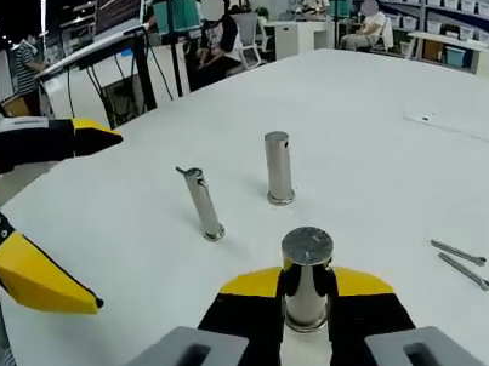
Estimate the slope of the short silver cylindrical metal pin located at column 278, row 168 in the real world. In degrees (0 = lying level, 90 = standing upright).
89°
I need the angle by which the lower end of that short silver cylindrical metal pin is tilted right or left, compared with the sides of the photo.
6° right
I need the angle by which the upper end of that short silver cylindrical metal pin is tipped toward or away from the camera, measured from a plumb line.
1° away
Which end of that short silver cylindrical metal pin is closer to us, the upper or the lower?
upper
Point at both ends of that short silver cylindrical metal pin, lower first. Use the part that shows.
column 282, row 204 and column 274, row 131
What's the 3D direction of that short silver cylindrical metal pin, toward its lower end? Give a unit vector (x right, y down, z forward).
[0.16, 0.79, 0.58]
